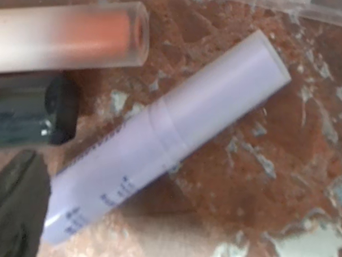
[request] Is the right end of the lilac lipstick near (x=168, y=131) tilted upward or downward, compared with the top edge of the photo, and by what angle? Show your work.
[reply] Ends: right (x=277, y=52); left (x=37, y=227)
Result: upward by 36 degrees
